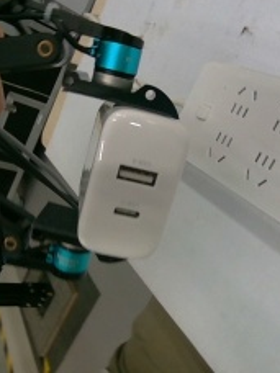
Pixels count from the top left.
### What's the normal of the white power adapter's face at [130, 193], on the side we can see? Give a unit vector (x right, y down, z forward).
(0.07, 0.34, -0.94)

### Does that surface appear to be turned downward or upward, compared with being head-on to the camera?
Down.

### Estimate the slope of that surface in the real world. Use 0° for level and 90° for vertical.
61 deg.

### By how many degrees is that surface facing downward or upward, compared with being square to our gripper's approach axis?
0 deg.

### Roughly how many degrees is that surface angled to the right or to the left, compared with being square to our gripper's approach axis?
1 deg right.

